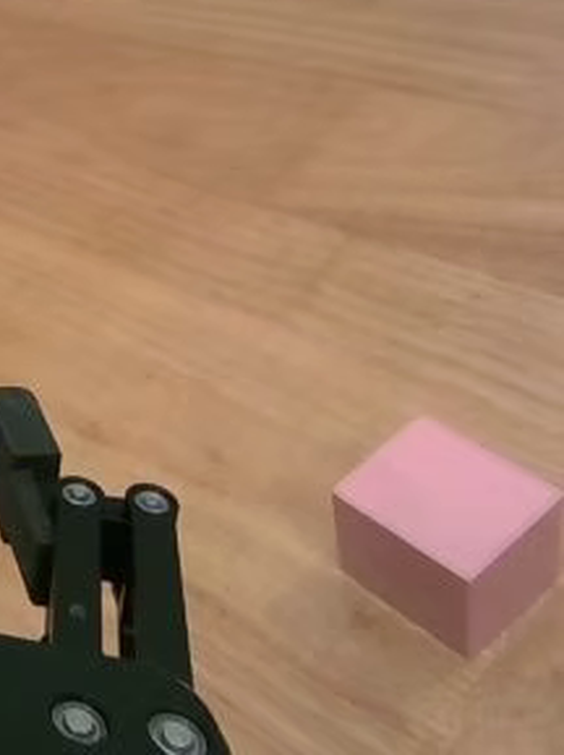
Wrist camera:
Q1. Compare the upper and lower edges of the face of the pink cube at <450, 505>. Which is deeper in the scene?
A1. the upper edge

